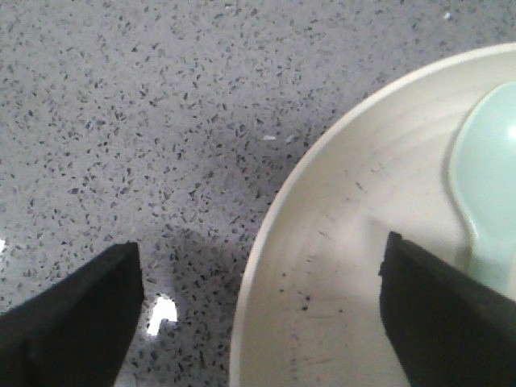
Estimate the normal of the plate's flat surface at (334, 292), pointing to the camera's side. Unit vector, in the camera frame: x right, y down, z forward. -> (-0.07, -0.19, -0.98)
